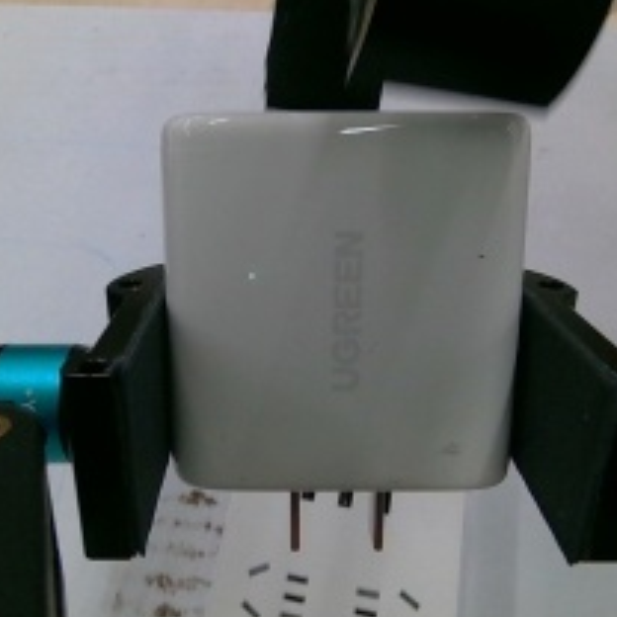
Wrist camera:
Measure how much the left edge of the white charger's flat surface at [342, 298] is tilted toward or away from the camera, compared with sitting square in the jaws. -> 2° away
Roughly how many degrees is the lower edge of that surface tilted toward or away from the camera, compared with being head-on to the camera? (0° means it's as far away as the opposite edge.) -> 12° away
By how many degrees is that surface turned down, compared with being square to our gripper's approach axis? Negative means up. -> -5
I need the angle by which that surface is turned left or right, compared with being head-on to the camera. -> 4° right
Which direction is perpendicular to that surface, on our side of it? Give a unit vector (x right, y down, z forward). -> [0.02, 0.22, -0.97]
